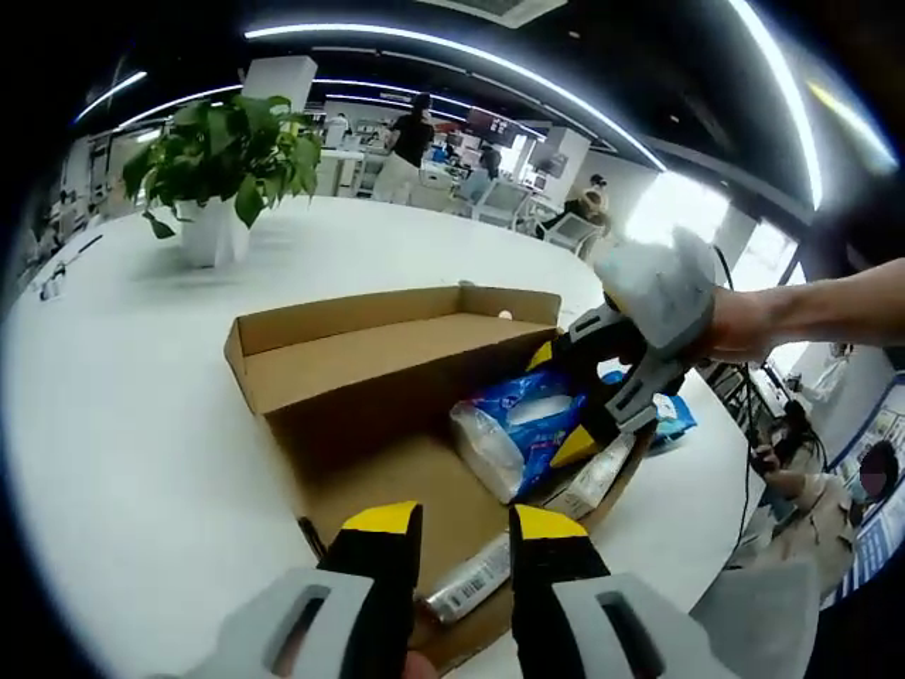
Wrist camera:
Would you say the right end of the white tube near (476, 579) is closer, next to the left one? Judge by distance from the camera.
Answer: no
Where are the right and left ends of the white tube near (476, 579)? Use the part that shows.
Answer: (516, 538) and (433, 616)
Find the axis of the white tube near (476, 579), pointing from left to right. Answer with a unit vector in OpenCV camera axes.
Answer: (0.69, -0.23, 0.68)
